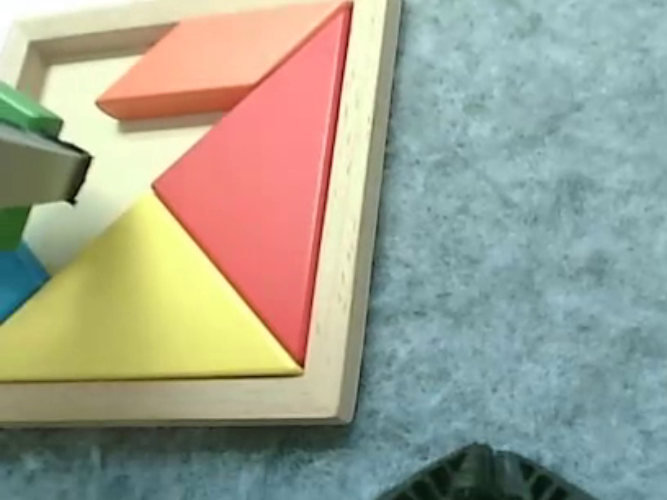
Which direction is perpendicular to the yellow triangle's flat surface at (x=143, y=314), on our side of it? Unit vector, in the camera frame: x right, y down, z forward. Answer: [-0.44, -0.38, -0.81]
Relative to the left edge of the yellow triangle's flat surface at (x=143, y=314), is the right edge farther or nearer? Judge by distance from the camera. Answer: nearer
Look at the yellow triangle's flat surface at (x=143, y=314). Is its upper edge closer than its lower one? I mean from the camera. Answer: no
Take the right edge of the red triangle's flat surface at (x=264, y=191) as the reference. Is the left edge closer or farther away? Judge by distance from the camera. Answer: farther away
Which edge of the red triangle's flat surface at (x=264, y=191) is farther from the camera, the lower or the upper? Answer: upper
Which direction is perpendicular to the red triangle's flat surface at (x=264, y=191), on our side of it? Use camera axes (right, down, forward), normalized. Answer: [-0.44, -0.39, -0.81]
